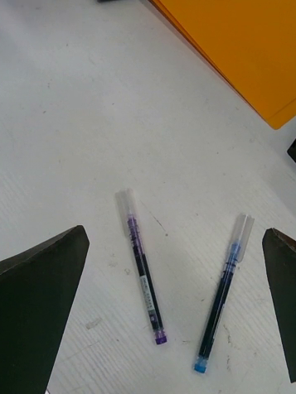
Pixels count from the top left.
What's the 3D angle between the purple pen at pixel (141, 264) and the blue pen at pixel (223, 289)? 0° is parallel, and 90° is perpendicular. 37 deg
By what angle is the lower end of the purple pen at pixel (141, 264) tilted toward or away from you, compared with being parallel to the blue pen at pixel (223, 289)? toward me by 5 deg
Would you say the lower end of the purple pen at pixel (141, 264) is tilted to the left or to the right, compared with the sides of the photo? to the right
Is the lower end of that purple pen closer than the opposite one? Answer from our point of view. yes
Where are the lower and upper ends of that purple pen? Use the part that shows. (161, 343) and (123, 190)
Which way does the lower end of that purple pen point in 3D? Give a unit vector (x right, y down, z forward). x=0.24, y=0.89, z=-0.39
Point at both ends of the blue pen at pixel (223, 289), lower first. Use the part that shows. (197, 371) and (247, 215)
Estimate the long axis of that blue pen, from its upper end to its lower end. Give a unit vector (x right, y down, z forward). x=-0.38, y=0.87, z=-0.31
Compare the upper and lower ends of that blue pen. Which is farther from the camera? the upper end
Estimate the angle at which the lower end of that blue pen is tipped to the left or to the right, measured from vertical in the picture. to the left by 18 deg
